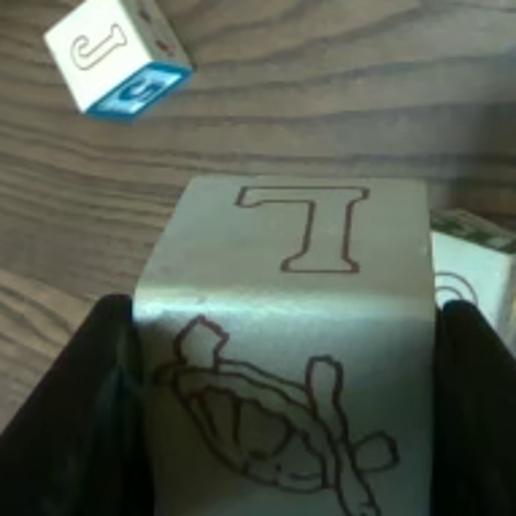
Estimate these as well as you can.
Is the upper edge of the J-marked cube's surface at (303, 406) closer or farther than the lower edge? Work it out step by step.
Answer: Normal (right, down, forward): x=-0.12, y=0.43, z=-0.90
Result: Closer.
